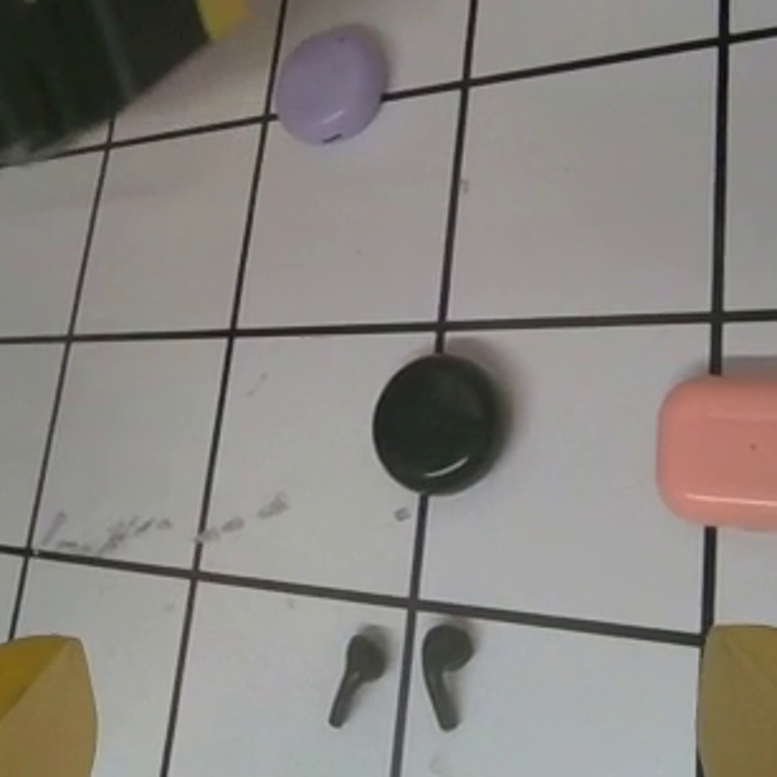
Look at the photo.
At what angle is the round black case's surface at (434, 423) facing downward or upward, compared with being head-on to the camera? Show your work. Normal (right, down, forward): x=-0.44, y=-0.25, z=-0.86
Result: 14° up.
